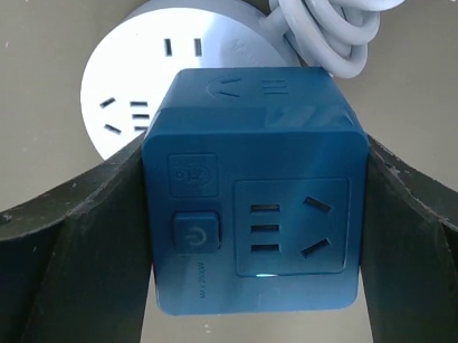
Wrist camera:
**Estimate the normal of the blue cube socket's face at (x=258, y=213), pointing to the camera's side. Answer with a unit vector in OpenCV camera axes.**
[-0.04, 0.44, -0.90]

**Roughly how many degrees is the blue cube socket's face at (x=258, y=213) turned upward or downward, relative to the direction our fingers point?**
36 degrees up

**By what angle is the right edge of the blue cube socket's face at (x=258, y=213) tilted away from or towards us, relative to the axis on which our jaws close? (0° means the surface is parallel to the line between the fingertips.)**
2 degrees away

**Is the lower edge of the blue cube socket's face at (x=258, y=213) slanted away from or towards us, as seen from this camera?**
away

